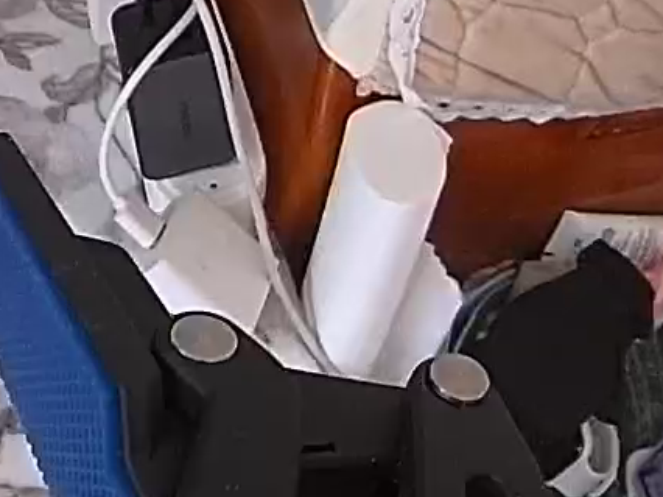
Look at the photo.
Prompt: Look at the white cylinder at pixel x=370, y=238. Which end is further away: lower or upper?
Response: lower

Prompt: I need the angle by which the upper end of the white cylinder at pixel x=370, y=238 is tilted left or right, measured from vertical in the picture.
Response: right by 14 deg

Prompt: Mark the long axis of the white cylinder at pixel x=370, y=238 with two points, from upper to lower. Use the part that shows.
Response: x=398, y=102 and x=331, y=371

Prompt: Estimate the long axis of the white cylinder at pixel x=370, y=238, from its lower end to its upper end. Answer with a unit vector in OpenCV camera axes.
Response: x=0.19, y=-0.90, z=-0.41

